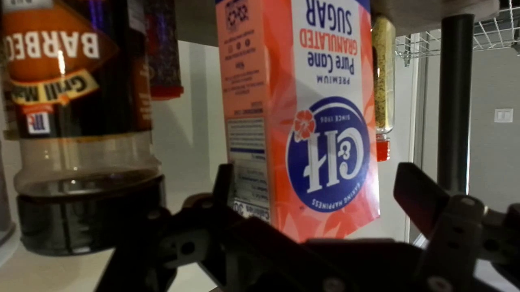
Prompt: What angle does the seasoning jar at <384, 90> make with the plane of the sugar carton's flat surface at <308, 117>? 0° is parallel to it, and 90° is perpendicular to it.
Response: 5 deg

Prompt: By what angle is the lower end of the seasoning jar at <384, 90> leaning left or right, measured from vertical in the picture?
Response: 0 deg

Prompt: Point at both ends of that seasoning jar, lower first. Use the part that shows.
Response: <383, 161> and <384, 14>

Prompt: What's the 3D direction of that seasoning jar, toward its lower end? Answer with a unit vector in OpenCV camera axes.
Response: [0.07, 0.98, 0.17]

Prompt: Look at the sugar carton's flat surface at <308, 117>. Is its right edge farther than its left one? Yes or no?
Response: Yes

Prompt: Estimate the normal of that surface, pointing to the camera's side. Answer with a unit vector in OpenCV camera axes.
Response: [0.62, 0.00, -0.78]

